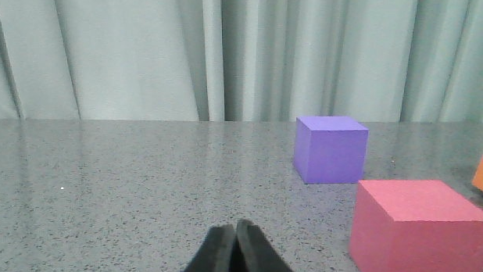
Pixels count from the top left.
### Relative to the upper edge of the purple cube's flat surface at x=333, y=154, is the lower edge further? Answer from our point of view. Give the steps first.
Normal (right, down, forward): (0.09, 0.30, -0.95)
Result: yes

